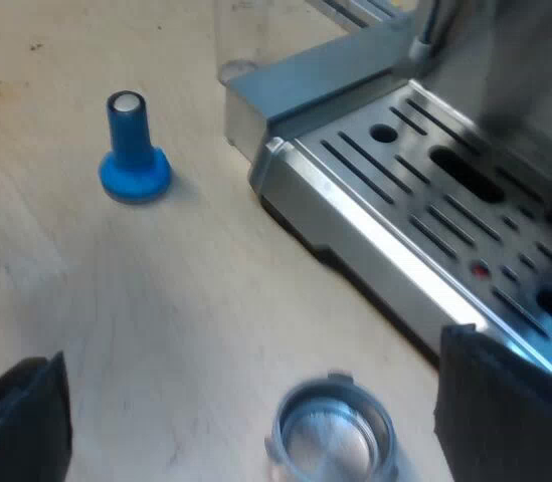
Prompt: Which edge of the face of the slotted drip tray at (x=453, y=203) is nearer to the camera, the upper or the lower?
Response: The lower edge

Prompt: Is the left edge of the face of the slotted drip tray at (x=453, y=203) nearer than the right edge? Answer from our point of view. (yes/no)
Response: Yes

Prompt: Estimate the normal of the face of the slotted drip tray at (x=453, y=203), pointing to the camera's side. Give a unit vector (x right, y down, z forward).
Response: [0.11, -0.64, -0.76]

